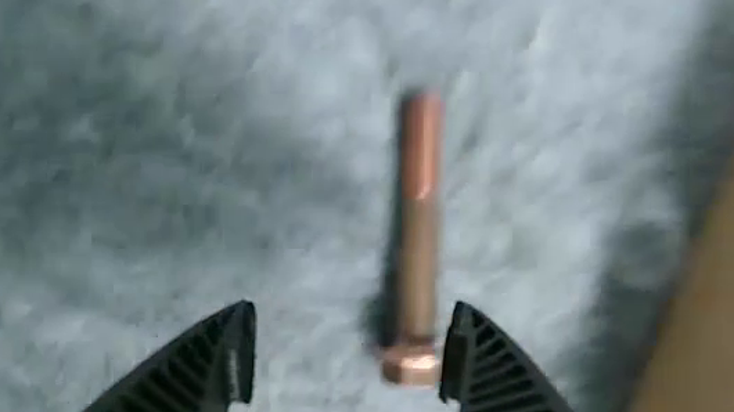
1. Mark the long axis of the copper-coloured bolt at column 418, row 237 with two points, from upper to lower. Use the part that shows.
column 424, row 93 and column 412, row 385
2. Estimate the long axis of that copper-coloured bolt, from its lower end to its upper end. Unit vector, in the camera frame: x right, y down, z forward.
(0.05, -0.98, 0.18)
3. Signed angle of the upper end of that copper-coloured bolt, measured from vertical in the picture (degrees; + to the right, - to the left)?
2
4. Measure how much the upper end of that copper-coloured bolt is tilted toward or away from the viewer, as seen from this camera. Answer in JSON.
{"direction": "away", "degrees": 8}
